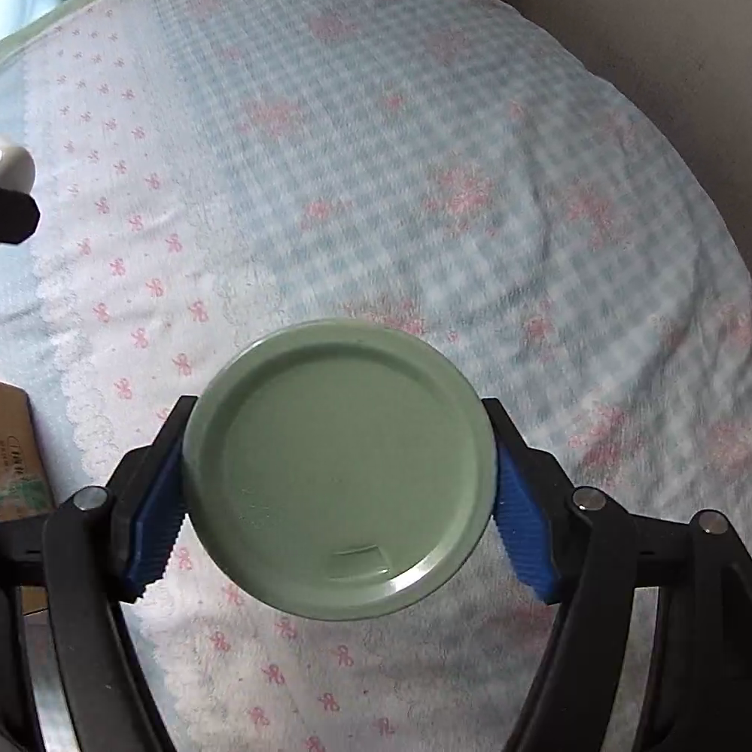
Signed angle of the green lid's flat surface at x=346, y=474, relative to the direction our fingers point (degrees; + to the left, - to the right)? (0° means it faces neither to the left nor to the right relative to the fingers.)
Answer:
5
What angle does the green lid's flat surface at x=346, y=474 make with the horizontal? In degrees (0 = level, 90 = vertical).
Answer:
7 degrees
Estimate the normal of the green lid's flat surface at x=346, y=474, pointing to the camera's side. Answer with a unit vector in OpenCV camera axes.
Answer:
(0.01, -0.05, -1.00)
